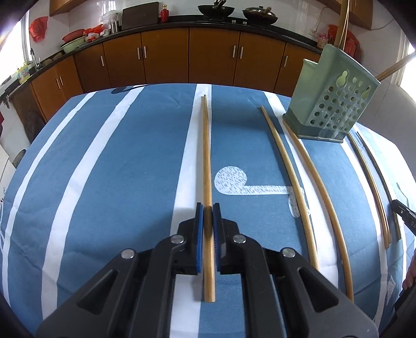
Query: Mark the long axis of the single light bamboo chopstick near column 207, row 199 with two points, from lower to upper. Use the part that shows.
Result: column 210, row 302 and column 205, row 94
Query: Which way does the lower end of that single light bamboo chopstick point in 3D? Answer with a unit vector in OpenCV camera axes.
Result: (0.02, 0.78, -0.62)
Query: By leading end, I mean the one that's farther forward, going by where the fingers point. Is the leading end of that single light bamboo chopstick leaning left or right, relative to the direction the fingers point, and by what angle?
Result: Left by 1 degree.
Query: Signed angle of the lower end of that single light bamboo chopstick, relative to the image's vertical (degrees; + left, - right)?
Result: -1
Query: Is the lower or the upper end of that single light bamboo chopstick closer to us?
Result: Lower.
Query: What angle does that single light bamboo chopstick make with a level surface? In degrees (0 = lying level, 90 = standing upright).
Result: 1 degree.
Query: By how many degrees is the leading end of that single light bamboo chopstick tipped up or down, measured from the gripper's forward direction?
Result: Up by 37 degrees.
